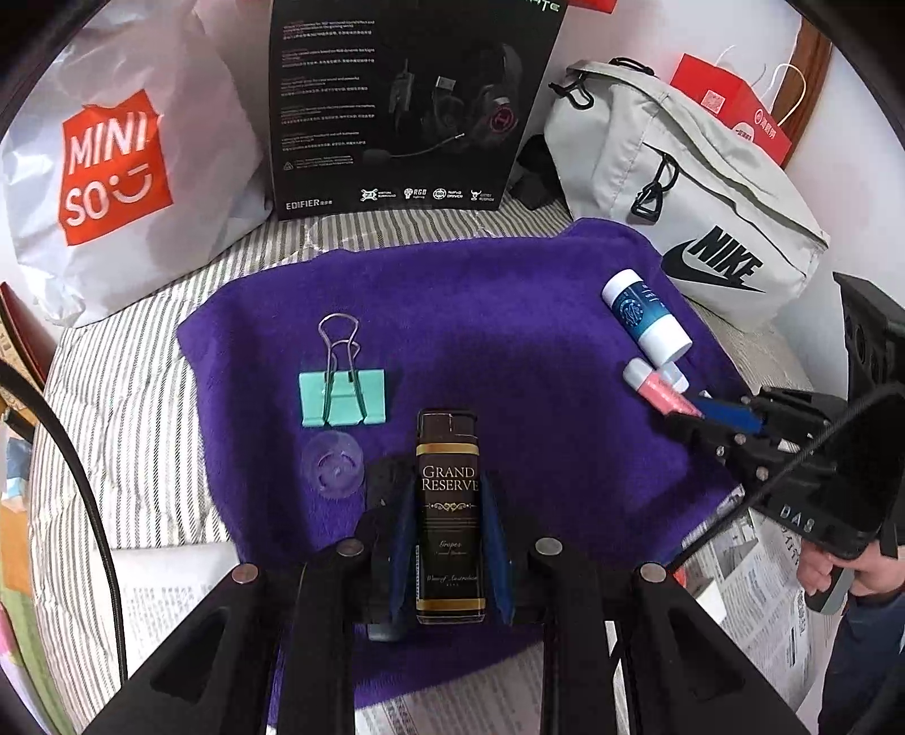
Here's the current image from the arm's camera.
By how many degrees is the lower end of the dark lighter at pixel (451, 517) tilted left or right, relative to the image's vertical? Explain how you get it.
Ends: lower (454, 624); upper (447, 408)
Result: 2° right.
